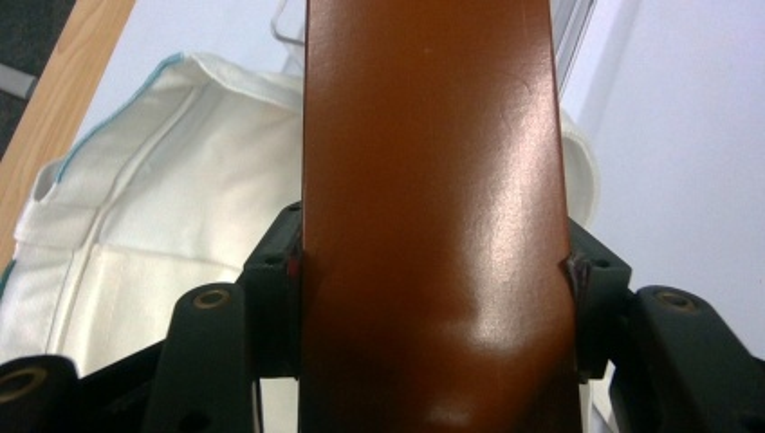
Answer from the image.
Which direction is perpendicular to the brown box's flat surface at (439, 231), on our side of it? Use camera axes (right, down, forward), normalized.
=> x=-0.05, y=-0.16, z=-0.99
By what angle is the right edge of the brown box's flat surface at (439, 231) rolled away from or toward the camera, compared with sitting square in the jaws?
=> Toward by 3 degrees.
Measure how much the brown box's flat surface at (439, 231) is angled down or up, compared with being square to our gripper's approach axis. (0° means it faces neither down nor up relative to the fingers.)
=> Up by 27 degrees.
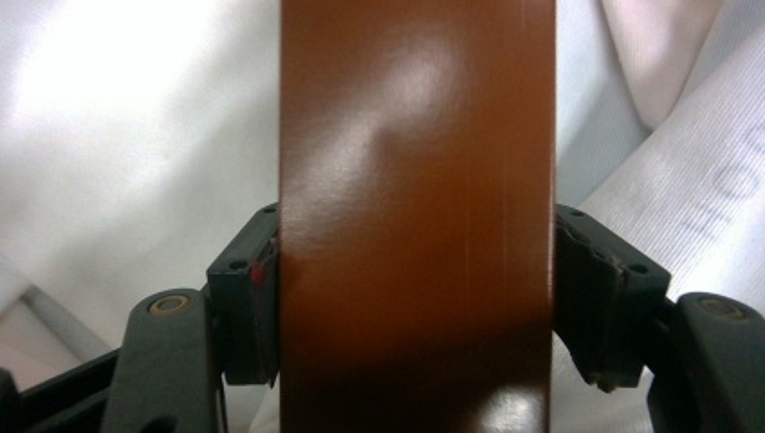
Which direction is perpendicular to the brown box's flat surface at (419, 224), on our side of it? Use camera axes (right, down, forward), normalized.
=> x=-0.03, y=0.03, z=-1.00
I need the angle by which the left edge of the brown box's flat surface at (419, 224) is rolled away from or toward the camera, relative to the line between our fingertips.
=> Away by 1 degree.
